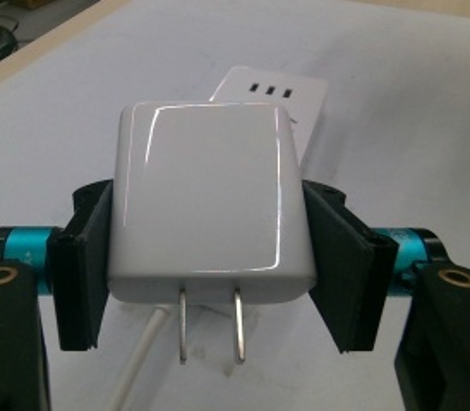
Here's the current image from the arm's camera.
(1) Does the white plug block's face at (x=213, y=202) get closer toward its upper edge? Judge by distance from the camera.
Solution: no
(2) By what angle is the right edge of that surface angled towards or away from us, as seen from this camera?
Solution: away by 1°
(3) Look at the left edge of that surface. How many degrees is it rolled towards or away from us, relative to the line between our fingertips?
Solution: away by 5°
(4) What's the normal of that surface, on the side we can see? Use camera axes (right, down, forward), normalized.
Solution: [0.07, -0.44, -0.89]
